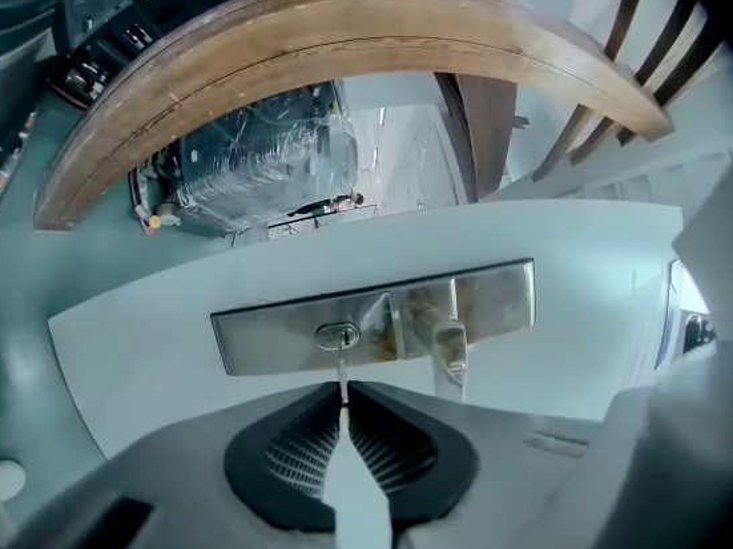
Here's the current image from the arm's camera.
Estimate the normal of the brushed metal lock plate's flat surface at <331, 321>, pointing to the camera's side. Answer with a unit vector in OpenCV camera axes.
[0.07, 0.05, -1.00]
